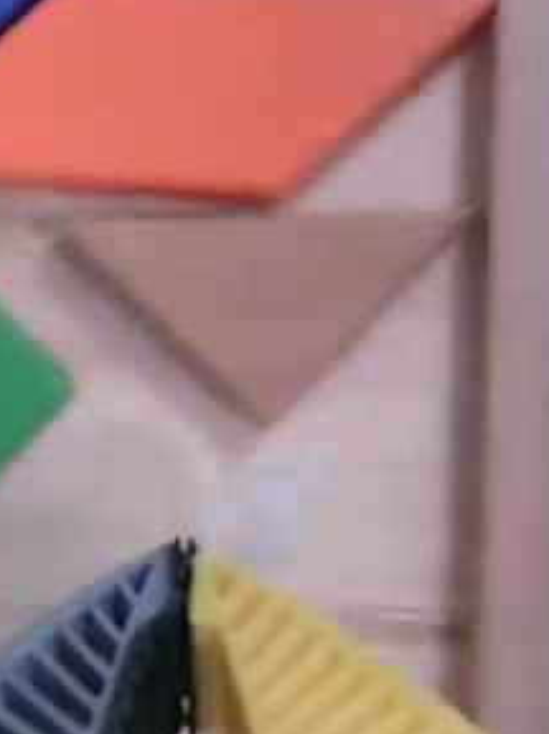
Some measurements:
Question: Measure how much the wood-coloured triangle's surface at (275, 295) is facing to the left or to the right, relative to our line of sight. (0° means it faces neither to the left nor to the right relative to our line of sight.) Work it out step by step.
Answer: Normal (right, down, forward): (0.12, 0.08, -0.99)
Result: 7 degrees to the right

